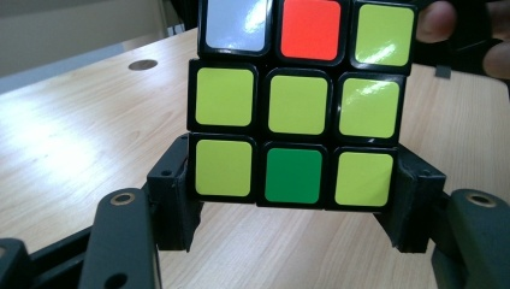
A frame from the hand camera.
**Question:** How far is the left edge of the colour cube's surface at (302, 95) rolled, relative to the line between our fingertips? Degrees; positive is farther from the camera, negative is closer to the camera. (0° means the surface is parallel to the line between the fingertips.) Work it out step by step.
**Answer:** Normal (right, down, forward): (-0.01, 0.15, -0.99)
Line between the fingertips: (1.00, 0.00, 0.00)
Result: 0

